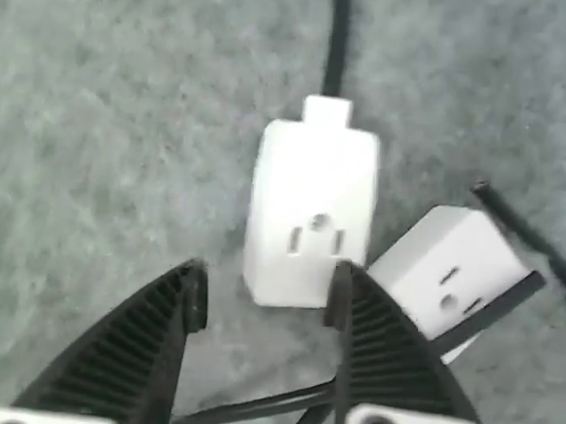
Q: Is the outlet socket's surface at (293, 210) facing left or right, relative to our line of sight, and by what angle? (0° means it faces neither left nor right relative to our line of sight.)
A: 14° right
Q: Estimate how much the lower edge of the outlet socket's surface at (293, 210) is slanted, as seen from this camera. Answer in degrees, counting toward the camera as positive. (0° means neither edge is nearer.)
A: -10
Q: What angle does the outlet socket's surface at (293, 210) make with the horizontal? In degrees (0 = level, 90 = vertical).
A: 1°
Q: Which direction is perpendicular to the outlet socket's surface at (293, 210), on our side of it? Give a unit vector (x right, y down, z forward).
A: x=0.21, y=0.18, z=-0.96
